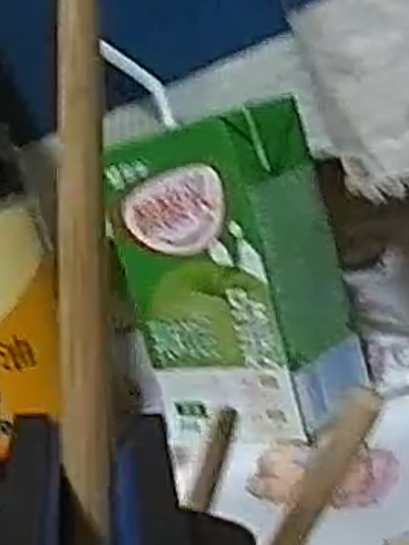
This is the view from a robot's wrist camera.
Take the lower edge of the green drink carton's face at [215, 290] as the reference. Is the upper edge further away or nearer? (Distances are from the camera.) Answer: Nearer.
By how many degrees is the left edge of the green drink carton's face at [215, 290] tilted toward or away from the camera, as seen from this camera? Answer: 41 deg away.
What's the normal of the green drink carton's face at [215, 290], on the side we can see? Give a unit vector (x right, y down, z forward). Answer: [-0.64, 0.28, -0.72]
